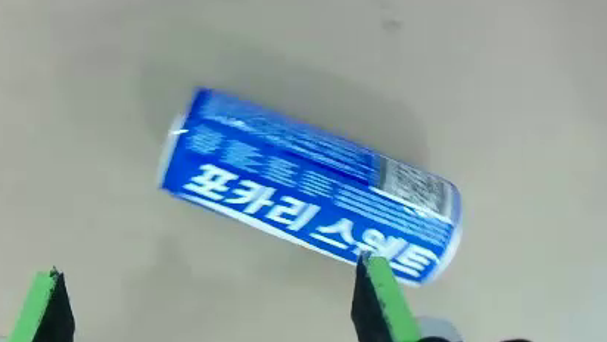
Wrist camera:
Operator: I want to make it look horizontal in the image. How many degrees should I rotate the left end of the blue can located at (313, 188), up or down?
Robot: turn it down by 20 degrees
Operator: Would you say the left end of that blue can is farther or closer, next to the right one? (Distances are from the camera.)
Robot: closer
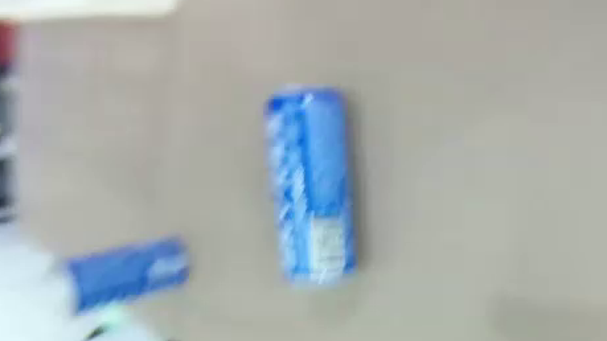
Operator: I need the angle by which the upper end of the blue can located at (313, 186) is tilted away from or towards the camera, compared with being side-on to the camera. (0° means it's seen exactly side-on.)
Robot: towards the camera by 3 degrees
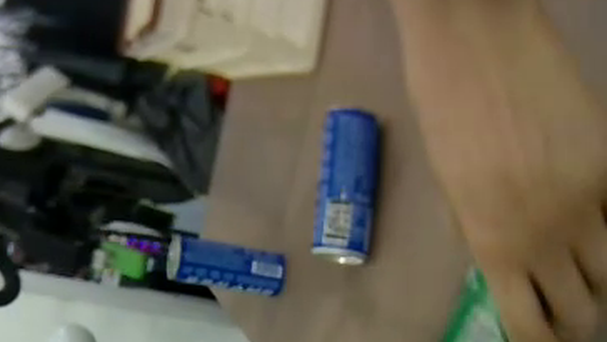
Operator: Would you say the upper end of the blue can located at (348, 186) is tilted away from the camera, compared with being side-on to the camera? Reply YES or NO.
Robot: YES
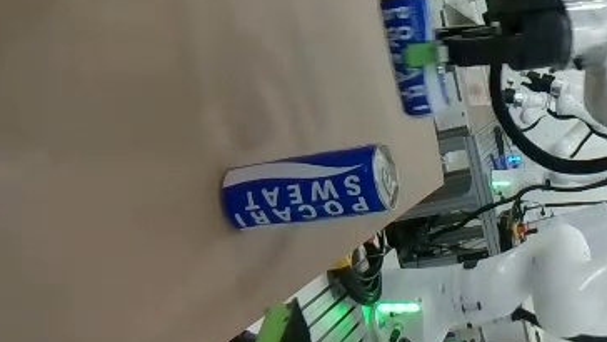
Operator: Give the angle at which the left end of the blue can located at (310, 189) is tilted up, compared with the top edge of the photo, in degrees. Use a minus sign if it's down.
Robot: -6
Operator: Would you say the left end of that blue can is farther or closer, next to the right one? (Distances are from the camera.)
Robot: farther
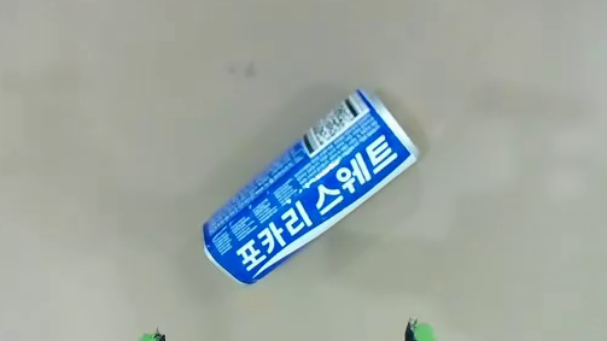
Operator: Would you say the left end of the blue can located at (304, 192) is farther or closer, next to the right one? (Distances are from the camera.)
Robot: farther
